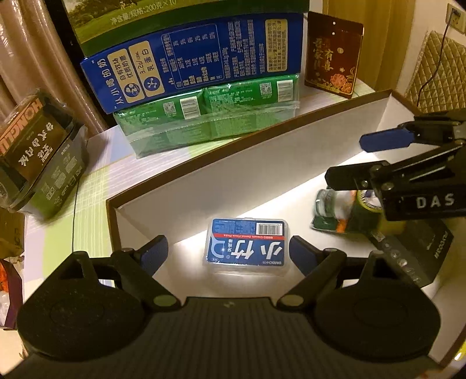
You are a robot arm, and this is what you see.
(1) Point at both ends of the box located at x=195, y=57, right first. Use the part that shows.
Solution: x=306, y=45 and x=89, y=92
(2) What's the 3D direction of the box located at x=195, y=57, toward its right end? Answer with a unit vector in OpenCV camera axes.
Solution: (0.96, -0.26, 0.11)
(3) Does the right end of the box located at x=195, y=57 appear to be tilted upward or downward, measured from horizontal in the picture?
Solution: Up
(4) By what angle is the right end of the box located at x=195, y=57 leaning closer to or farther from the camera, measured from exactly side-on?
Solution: 6° farther
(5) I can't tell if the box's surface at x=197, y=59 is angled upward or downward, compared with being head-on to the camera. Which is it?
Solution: Down
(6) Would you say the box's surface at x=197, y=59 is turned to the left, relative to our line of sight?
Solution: No
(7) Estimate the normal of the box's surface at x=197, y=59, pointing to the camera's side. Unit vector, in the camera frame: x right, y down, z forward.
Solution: (0.27, 0.77, -0.58)
